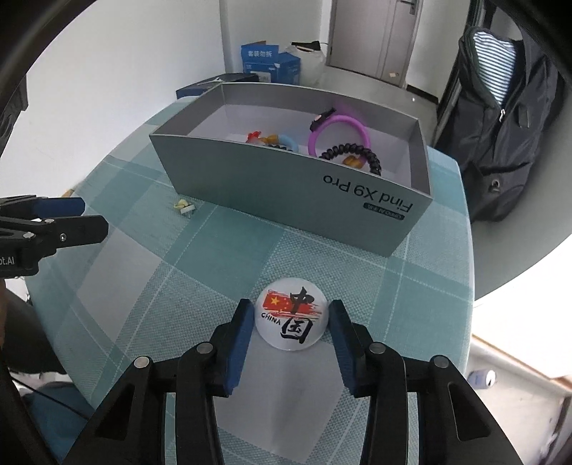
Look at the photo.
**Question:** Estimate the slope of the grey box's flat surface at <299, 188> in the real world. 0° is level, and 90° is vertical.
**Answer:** 89°.

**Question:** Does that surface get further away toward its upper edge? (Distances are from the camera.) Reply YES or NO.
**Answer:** NO

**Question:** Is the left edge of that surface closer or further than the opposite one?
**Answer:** Further.

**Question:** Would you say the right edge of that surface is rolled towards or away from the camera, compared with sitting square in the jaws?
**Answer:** Towards.

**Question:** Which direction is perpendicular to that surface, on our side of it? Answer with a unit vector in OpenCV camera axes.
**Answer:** [-0.36, 0.78, -0.51]

